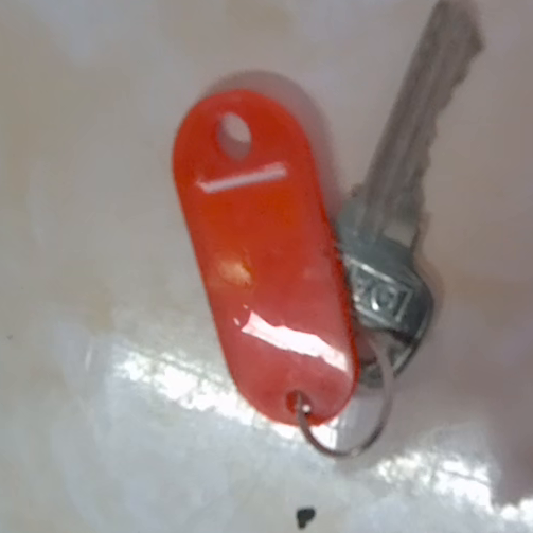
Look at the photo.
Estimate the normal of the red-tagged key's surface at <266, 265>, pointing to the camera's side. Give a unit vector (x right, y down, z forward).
(-0.34, 0.29, -0.90)

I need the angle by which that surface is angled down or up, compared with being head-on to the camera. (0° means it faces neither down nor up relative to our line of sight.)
down by 18°

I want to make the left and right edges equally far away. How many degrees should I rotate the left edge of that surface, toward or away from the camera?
turn it toward the camera by 21°

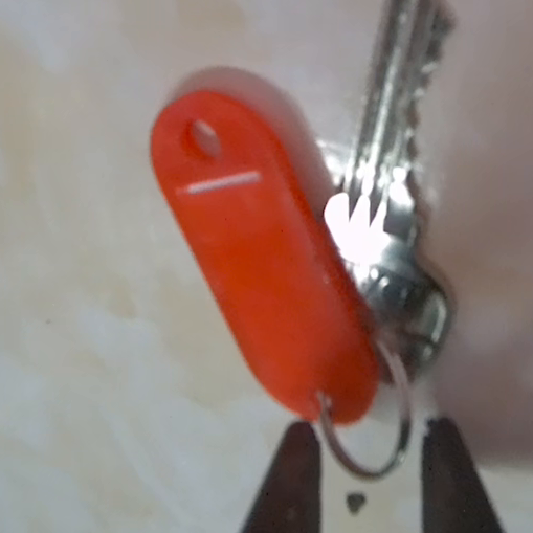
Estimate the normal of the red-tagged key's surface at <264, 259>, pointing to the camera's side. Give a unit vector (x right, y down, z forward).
(-0.46, 0.56, -0.68)

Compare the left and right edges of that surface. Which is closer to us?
right

